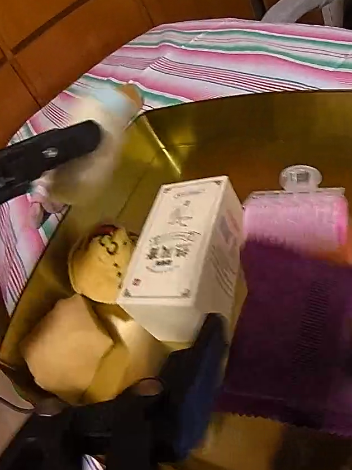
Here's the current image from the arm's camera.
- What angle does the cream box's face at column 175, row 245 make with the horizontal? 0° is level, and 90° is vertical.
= 5°
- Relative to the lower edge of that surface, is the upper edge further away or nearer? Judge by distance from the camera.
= further away
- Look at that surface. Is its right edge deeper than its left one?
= no
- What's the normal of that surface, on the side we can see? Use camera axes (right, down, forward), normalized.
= (-0.46, -0.62, -0.64)
